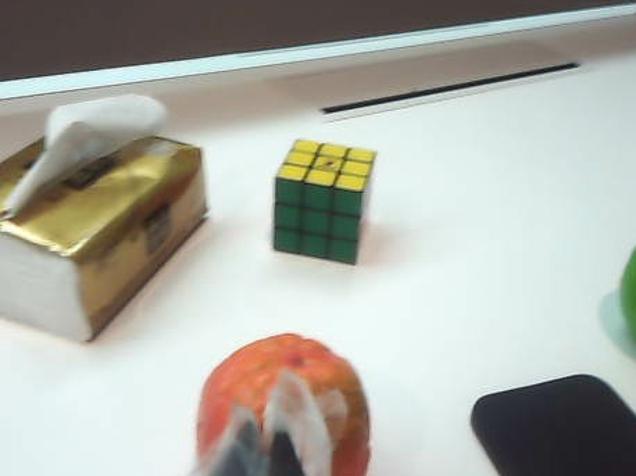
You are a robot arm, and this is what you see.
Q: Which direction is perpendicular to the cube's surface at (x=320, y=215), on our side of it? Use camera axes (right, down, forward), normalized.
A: (-0.21, 0.57, -0.79)
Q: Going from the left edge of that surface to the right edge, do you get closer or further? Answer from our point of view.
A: closer
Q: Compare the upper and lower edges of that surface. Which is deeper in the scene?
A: lower
